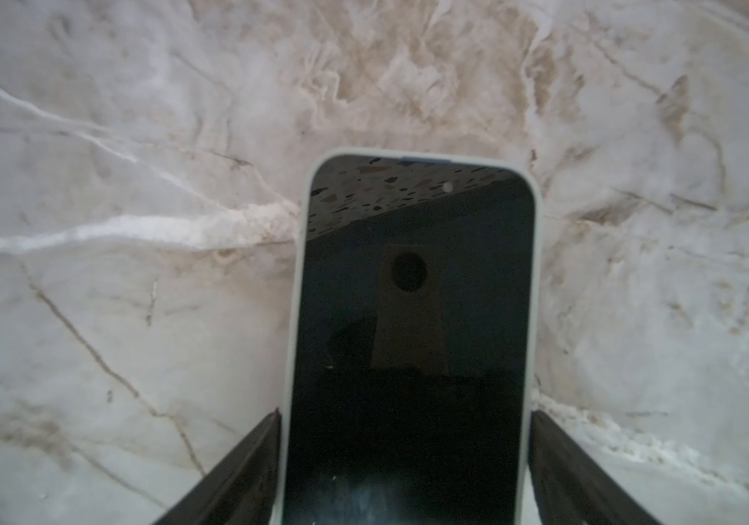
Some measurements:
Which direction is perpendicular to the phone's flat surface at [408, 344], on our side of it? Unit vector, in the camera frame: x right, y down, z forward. x=-0.08, y=-0.05, z=-1.00
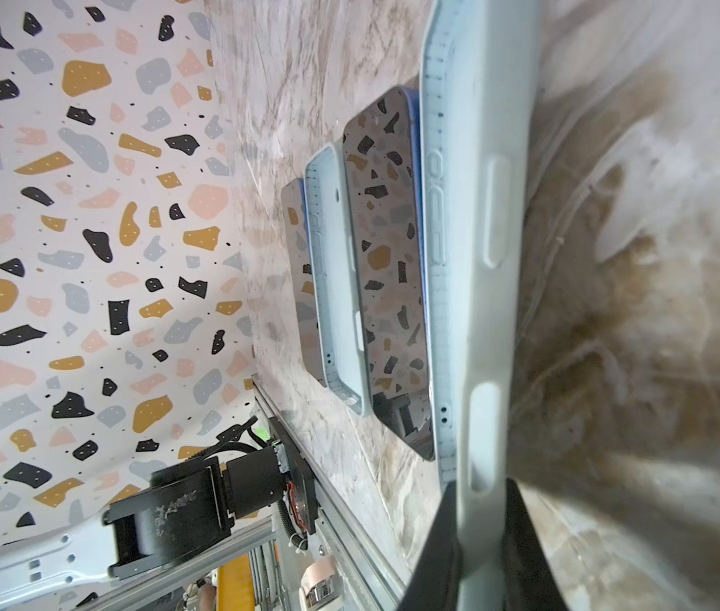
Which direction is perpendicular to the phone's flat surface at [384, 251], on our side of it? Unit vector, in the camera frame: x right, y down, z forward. x=-0.88, y=0.17, z=-0.44
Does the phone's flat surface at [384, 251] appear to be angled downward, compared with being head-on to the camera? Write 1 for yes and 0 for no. 1
